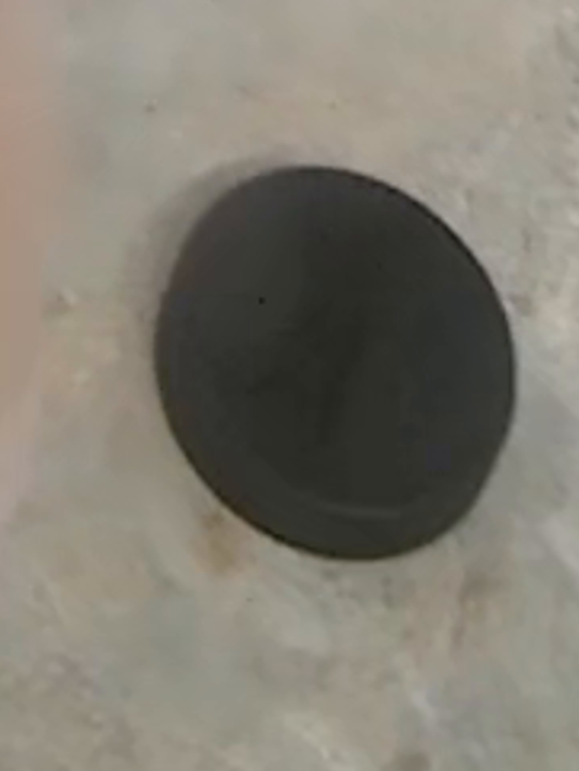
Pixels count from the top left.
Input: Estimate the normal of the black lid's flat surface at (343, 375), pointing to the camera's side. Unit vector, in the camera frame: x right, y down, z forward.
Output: (0.16, -0.51, -0.84)
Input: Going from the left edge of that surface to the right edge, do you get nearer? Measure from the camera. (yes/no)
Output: No.
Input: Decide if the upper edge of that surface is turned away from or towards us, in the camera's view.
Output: Away.
